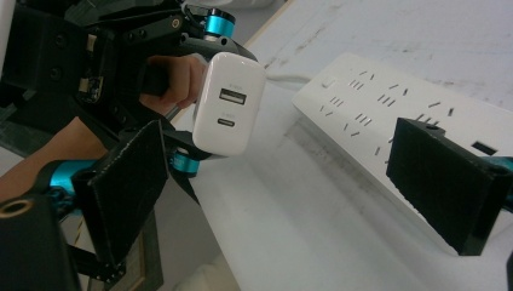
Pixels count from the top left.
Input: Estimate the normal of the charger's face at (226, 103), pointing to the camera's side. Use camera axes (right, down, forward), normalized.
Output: (0.13, 0.20, -0.97)
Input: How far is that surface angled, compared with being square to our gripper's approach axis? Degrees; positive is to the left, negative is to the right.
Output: -7
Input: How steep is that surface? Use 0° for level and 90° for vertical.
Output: 68 degrees
